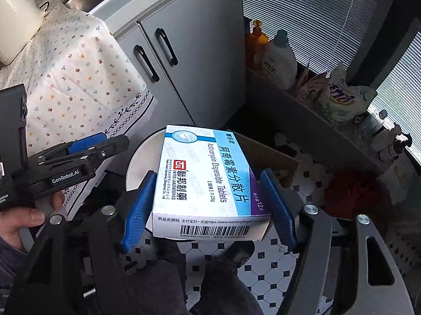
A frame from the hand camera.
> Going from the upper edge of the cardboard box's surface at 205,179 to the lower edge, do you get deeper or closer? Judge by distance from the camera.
closer
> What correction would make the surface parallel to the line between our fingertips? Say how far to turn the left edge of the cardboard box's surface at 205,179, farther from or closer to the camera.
turn it 7° farther from the camera
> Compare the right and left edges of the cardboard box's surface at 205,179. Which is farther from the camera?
right
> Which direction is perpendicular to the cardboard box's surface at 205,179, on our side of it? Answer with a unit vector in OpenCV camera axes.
x=0.14, y=-0.81, z=-0.56
